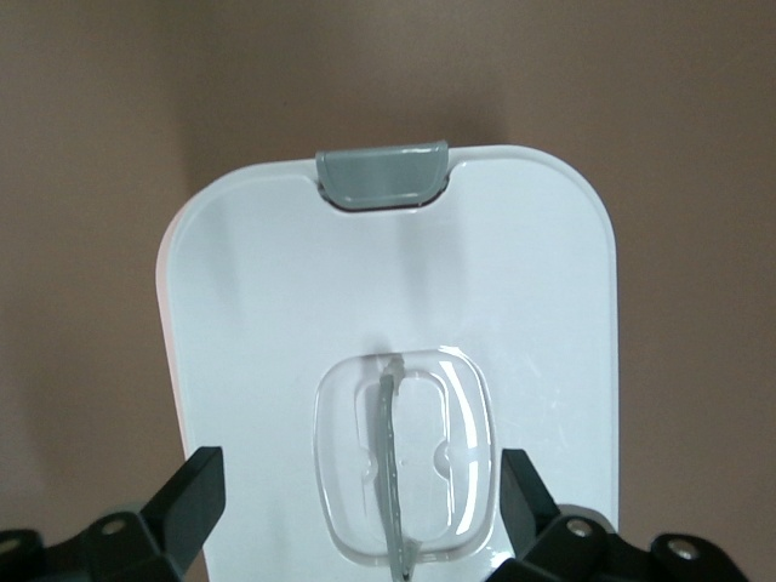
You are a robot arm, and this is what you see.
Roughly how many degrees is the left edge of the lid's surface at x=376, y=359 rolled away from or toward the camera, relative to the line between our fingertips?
0 degrees

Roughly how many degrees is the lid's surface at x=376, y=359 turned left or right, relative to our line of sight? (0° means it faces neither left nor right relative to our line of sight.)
left by 1 degree

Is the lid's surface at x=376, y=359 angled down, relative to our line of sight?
yes

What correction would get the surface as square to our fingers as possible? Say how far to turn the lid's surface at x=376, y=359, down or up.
turn it up by 7 degrees

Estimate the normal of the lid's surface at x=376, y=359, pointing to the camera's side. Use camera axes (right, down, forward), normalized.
(0.00, 0.19, -0.98)

